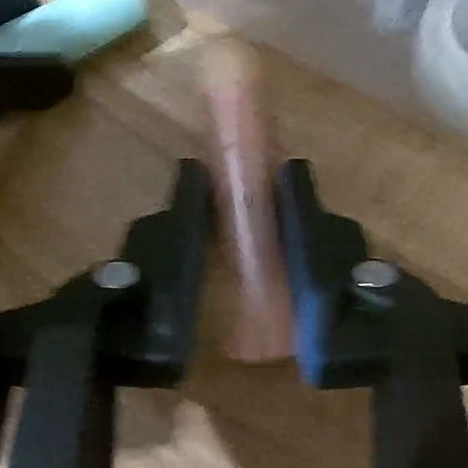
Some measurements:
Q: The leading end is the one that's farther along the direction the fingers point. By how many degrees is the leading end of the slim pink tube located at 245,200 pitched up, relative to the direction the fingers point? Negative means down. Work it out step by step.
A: Ends: upper 222,38; lower 270,361
Axis, lower to upper (right, down, forward): (-0.13, -0.95, 0.27)
Fingers: (0.00, -0.58, 0.82)
Result: 39
